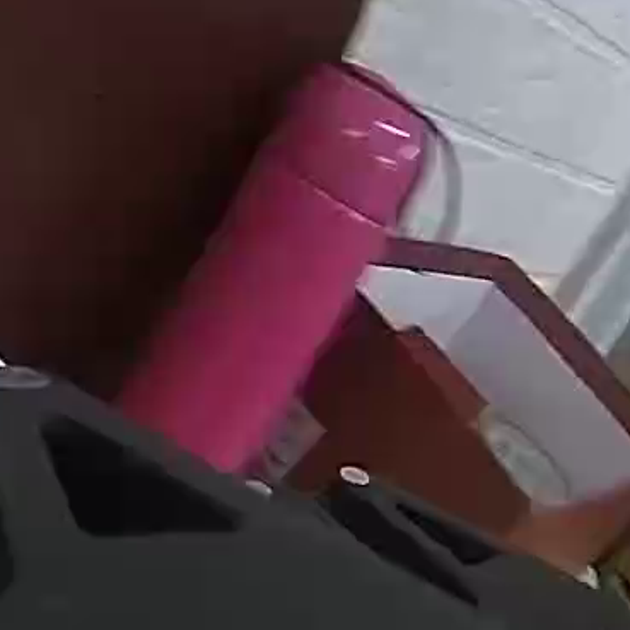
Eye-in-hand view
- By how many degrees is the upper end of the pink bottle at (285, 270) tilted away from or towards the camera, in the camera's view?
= 8° towards the camera.
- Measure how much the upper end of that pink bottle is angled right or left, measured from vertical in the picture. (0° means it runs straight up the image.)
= 30° right.
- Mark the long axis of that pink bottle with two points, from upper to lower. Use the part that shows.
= (385, 80) and (170, 451)
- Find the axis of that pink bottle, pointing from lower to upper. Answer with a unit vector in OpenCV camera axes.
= (0.53, -0.83, -0.15)
